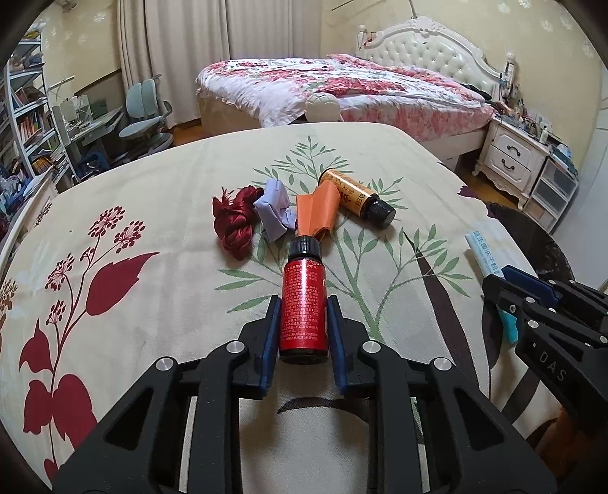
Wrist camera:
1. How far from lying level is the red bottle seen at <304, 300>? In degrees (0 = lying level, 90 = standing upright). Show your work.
Ends: lower <301, 364>; upper <306, 235>
Axis, upper to lower (right, down, forward): (-0.04, 0.76, -0.65)
Up: (-0.01, -0.66, -0.75)
Result: 1°
